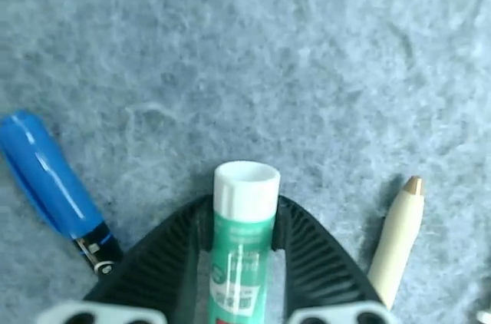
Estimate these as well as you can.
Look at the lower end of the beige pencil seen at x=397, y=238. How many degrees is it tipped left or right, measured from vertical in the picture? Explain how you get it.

Ends: lower x=375, y=302; upper x=419, y=176
Result: left by 19°

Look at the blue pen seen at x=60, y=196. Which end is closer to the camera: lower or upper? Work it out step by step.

Ends: upper x=4, y=117; lower x=113, y=269
Axis, lower to upper (right, down, forward): x=-0.45, y=-0.84, z=-0.31
Result: upper

